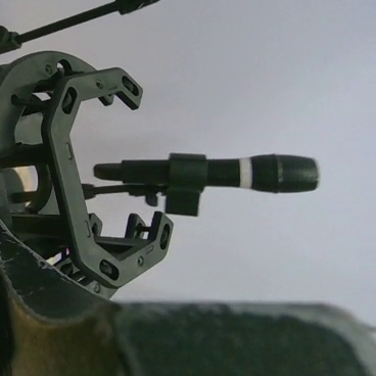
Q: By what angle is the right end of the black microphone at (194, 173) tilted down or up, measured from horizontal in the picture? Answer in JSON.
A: {"direction": "none", "degrees": 0}
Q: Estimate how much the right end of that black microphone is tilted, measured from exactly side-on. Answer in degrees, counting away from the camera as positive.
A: -2
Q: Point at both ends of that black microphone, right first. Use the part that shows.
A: (318, 172) and (94, 173)
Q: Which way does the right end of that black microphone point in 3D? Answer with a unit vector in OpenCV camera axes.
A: x=1.00, y=-0.01, z=-0.05
